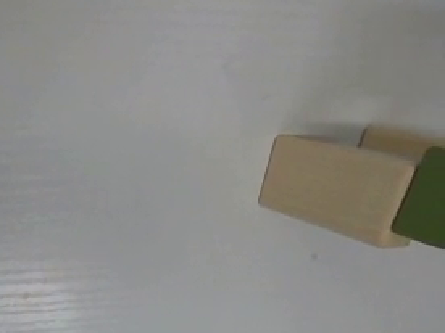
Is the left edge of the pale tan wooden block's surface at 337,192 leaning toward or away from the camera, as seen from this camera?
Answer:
Away.
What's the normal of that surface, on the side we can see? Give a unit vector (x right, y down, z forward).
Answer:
(-0.77, -0.06, -0.64)
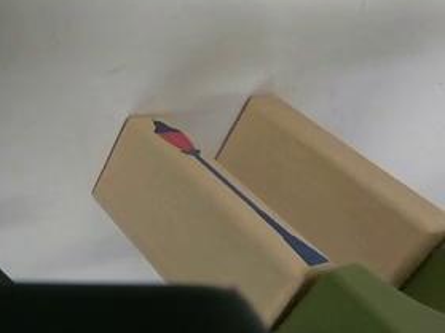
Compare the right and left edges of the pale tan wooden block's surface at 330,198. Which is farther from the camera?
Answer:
Left.
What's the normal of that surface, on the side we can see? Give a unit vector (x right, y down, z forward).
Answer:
(-0.62, 0.05, -0.78)
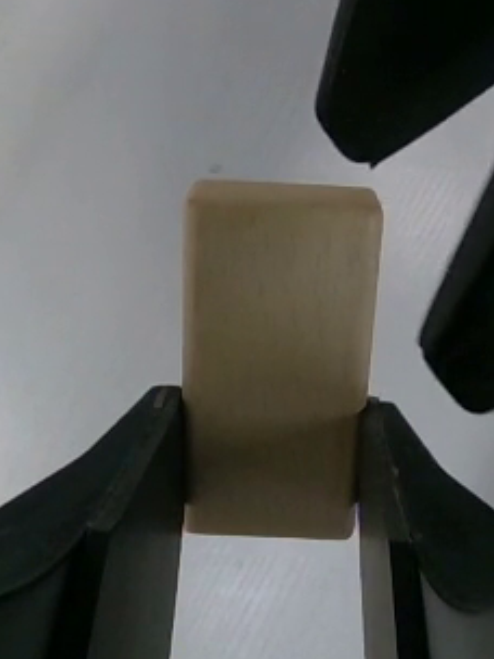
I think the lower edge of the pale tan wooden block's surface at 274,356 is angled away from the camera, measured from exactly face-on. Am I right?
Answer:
Yes.
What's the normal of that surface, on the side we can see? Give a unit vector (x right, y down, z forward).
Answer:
(-0.02, 0.34, -0.94)
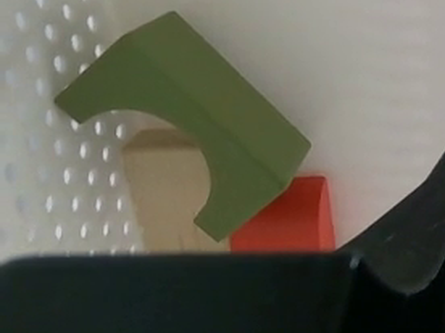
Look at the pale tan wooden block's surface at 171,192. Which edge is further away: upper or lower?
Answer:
Lower.
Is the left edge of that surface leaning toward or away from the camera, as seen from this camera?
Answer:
Away.
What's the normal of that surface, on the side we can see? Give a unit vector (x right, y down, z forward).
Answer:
(-0.41, 0.50, -0.76)
